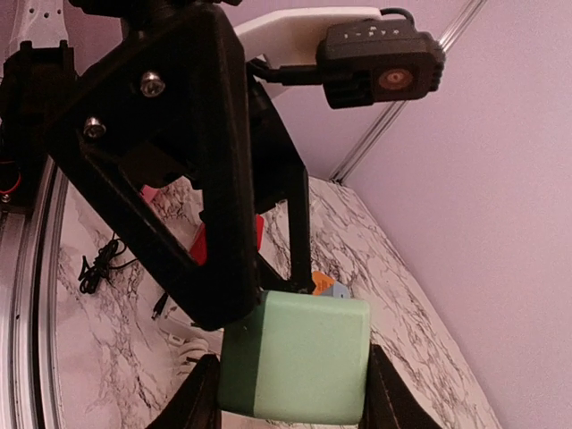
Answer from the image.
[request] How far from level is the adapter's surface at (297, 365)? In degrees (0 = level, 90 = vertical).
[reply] 47 degrees
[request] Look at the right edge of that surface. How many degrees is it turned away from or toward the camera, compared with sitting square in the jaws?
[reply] 5 degrees toward the camera
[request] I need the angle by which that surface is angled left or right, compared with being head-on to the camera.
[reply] 1 degree left
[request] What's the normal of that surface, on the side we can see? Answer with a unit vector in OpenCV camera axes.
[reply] [-0.06, -0.37, -0.93]
